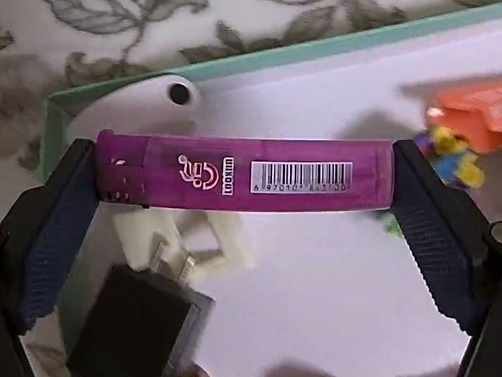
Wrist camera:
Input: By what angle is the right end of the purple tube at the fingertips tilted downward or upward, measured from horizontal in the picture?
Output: 2° down
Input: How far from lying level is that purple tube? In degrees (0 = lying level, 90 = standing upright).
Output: 3°
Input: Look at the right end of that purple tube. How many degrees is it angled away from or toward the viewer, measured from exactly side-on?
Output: 1° away
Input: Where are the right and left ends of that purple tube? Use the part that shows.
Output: (x=392, y=175) and (x=94, y=167)
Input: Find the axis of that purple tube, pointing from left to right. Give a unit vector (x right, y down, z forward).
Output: x=1.00, y=0.03, z=0.03
